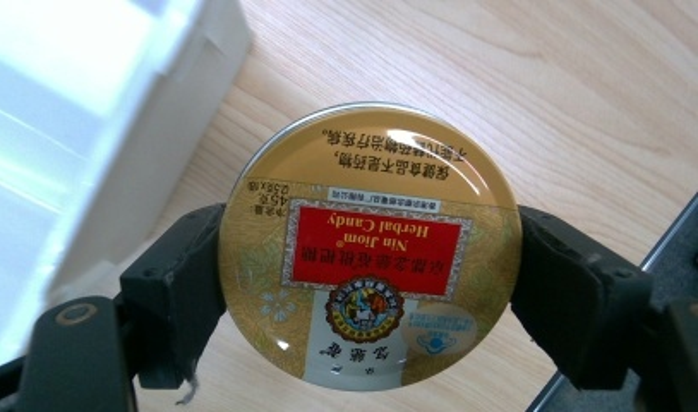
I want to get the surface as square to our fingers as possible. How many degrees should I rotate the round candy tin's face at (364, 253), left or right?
turn it 1 degree left
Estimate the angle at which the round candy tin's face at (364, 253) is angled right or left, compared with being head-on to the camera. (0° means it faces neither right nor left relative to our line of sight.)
6 degrees right
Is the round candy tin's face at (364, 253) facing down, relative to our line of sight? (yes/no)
yes
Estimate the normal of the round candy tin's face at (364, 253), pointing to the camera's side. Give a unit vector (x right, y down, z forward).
[0.06, 0.25, -0.97]
